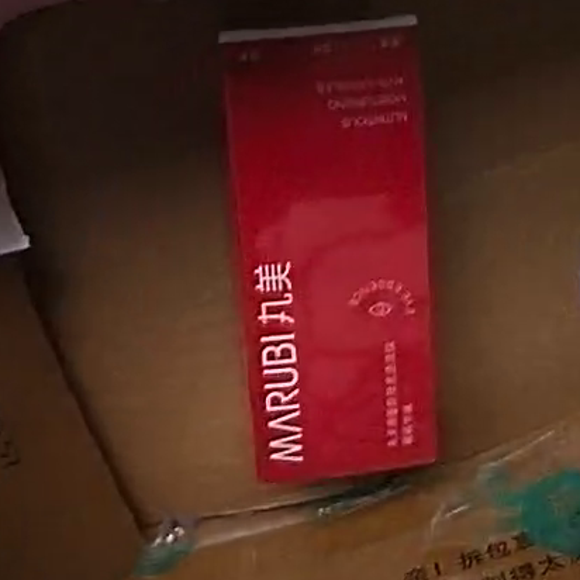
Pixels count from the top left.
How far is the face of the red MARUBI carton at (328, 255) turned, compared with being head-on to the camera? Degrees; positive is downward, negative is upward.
17
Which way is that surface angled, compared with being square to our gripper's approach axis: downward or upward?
upward
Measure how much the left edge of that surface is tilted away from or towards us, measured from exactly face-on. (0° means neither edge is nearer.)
7° towards us
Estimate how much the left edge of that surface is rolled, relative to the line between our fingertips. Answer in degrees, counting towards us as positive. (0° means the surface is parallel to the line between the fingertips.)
-1
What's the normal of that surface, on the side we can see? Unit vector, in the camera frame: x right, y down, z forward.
[0.07, 0.32, -0.94]
